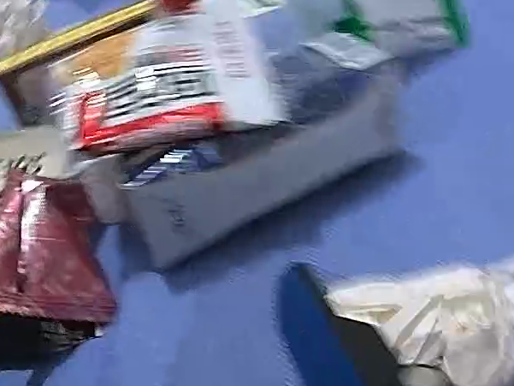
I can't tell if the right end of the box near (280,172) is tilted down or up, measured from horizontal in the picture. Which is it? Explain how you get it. Ends: right (416,99); left (140,240)
Result: Up
